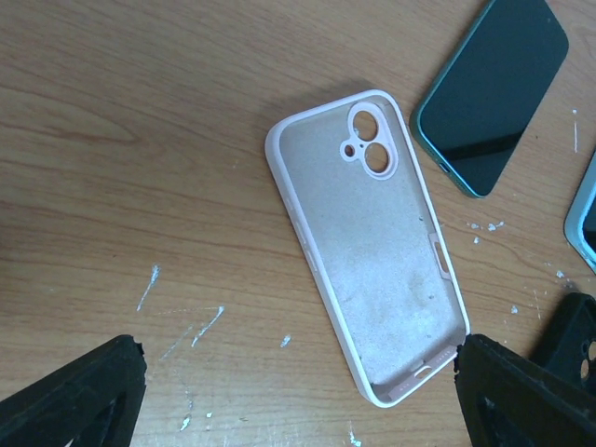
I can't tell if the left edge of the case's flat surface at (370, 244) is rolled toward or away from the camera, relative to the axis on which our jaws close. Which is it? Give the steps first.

Normal (right, down, forward): x=0.41, y=-0.01, z=-0.91
Line between the fingertips: x=1.00, y=-0.01, z=-0.01
Result: toward the camera

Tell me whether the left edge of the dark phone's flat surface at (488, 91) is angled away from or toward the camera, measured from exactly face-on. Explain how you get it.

Normal (right, down, forward): x=0.41, y=-0.02, z=-0.91
Result: toward the camera

